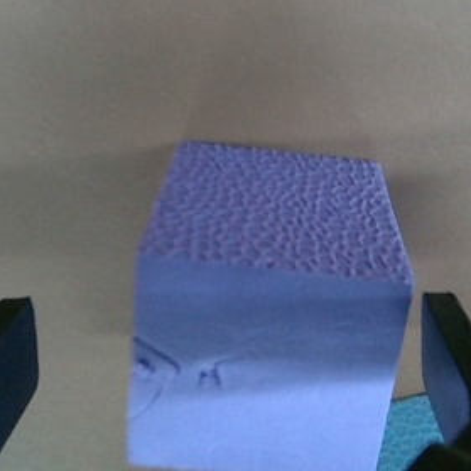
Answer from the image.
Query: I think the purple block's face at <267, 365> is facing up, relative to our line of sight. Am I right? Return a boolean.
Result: False
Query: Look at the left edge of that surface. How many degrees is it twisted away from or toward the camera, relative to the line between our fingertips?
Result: 3 deg away from the camera.
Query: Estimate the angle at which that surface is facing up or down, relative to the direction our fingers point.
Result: 9 deg down.
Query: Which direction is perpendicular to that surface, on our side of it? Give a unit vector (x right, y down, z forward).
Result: (-0.10, 0.50, -0.86)
